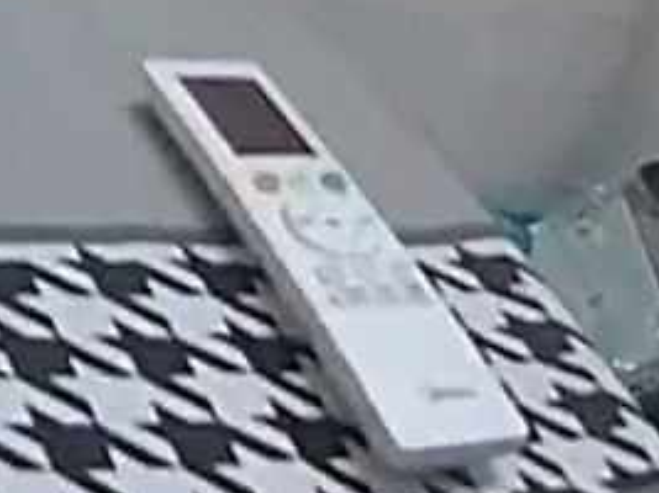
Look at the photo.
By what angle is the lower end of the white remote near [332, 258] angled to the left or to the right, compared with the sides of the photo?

right by 34°

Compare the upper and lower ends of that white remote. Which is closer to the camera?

lower

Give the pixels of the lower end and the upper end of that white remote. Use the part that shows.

[475, 485] and [174, 39]

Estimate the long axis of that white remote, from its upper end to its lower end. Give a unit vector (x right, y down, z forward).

x=0.45, y=0.59, z=-0.67

